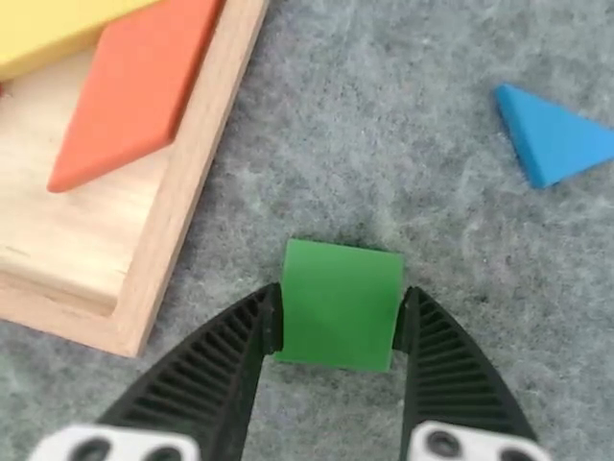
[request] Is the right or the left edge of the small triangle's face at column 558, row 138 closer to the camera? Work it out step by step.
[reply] Normal (right, down, forward): (0.07, 0.01, -1.00)
Result: left
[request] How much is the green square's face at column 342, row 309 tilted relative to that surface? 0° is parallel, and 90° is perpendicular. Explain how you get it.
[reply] Normal (right, down, forward): (0.05, 0.02, -1.00)
Other normal: (0.07, 0.01, -1.00)
Result: 1 deg
